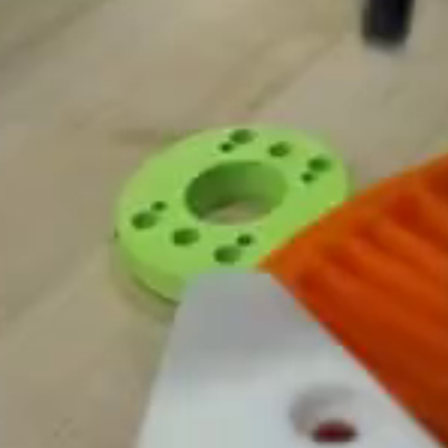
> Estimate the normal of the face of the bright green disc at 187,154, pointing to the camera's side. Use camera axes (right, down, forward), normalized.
(-0.16, -0.75, -0.65)
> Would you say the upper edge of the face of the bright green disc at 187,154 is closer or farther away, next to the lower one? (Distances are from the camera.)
Farther away
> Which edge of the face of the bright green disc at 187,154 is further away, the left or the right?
The left edge
